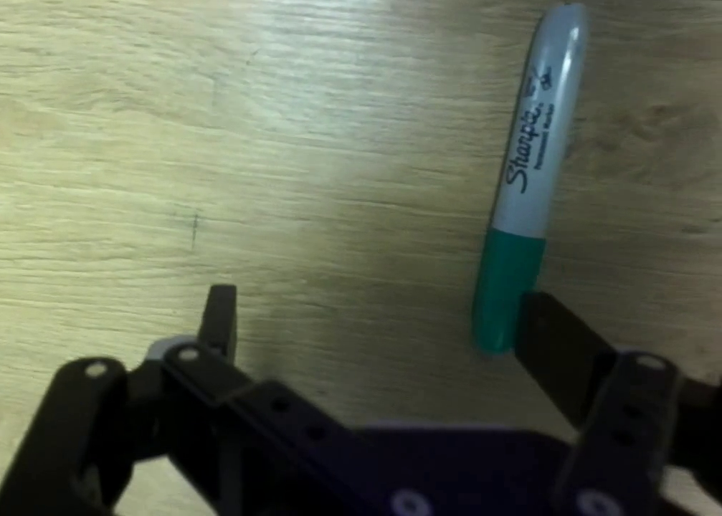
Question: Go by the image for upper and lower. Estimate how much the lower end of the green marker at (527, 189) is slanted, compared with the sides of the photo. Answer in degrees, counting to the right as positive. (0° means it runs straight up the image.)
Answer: -13

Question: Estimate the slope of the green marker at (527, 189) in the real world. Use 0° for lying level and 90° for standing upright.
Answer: 2 degrees

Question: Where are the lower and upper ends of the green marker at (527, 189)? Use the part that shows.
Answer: (491, 352) and (568, 3)

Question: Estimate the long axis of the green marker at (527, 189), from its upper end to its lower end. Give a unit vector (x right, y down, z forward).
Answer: [-0.15, 0.97, 0.20]

